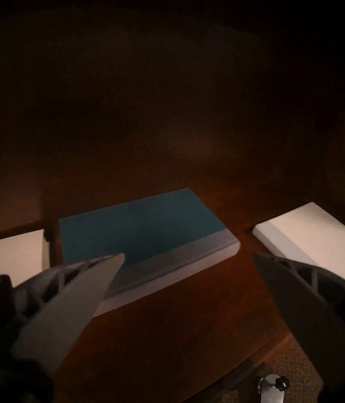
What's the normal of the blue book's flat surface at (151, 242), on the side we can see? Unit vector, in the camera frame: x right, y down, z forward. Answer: x=0.07, y=-0.78, z=-0.63
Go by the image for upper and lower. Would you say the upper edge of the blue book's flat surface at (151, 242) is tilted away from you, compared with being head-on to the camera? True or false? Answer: true
